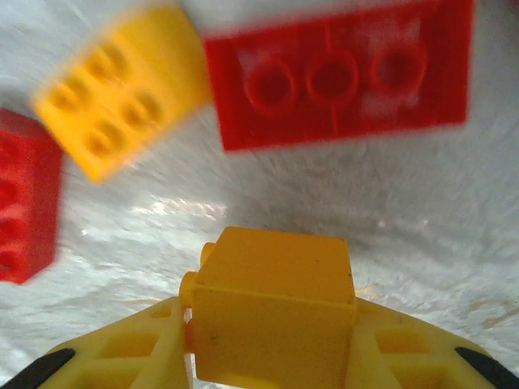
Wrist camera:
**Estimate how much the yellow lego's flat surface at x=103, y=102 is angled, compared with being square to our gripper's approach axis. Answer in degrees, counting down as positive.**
-7

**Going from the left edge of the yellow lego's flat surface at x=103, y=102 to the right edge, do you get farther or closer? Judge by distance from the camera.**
Closer

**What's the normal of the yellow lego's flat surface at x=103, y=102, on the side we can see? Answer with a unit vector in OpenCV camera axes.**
x=-0.15, y=0.30, z=-0.94

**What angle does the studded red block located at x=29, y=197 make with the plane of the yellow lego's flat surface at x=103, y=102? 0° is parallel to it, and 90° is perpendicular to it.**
2°

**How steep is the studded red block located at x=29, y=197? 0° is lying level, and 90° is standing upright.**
0°

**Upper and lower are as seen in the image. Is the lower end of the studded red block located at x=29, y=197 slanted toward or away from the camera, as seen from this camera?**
Away

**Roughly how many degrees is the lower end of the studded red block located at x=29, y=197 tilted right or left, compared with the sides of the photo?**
1° left

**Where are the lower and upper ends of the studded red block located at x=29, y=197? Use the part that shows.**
x=27, y=282 and x=31, y=113

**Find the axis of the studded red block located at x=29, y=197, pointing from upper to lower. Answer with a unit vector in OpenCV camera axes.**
x=-0.29, y=0.88, z=0.38

